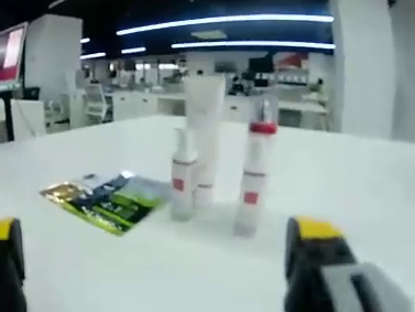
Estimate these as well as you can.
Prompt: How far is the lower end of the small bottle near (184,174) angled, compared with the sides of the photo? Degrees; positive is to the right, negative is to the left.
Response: -3

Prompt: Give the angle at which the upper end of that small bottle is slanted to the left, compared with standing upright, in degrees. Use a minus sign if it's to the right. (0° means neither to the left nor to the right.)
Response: 0

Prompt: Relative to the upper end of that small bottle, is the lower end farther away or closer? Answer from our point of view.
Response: Farther away.

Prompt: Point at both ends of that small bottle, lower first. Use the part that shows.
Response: (181,220) and (186,128)

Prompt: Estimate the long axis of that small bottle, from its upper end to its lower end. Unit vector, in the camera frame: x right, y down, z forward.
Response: (-0.05, 0.97, 0.25)

